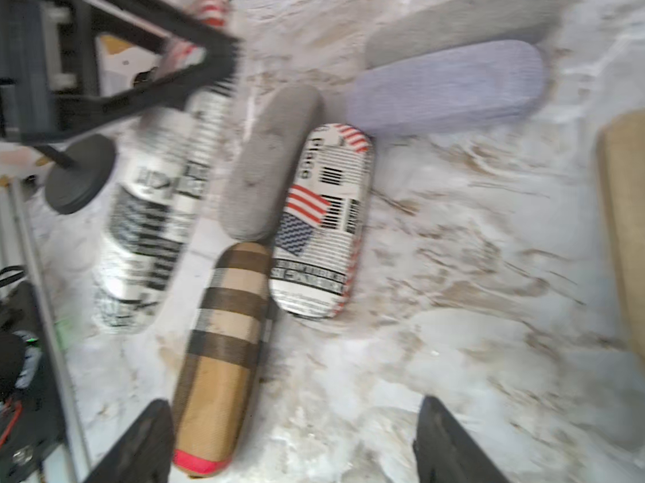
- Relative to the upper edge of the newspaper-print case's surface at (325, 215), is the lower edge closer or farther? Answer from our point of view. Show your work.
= Normal (right, down, forward): x=-0.08, y=-0.34, z=-0.94
Result: Closer.
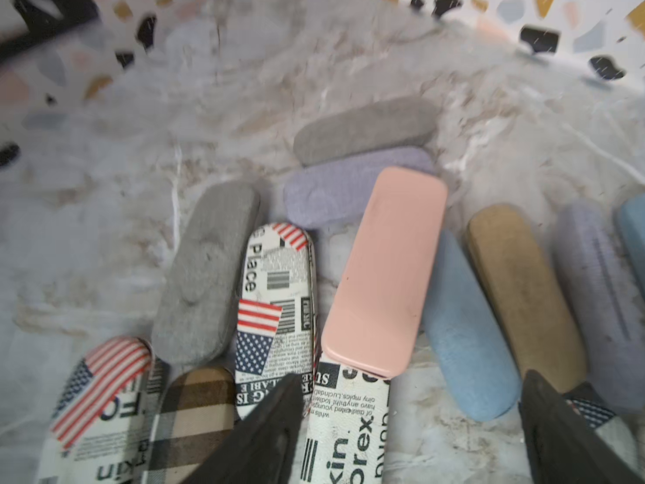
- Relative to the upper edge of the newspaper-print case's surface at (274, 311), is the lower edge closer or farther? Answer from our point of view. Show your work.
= Normal (right, down, forward): x=-0.09, y=-0.33, z=-0.94
Result: Closer.
